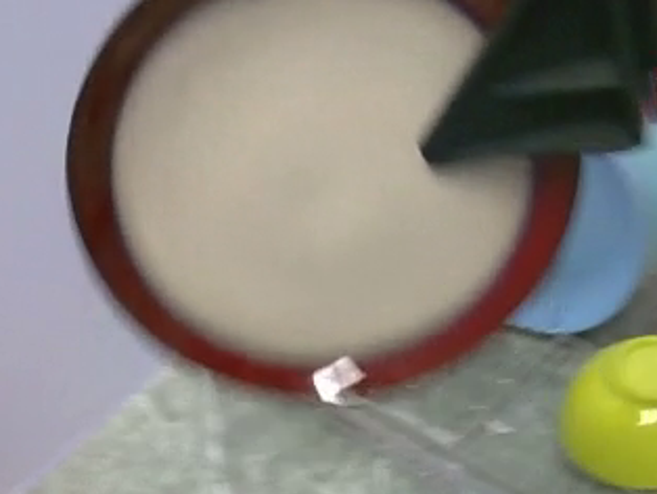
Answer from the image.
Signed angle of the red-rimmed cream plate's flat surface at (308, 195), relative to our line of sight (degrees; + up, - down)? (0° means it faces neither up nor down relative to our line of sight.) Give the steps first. Normal (right, down, forward): [0.01, 0.39, -0.92]
Result: -20
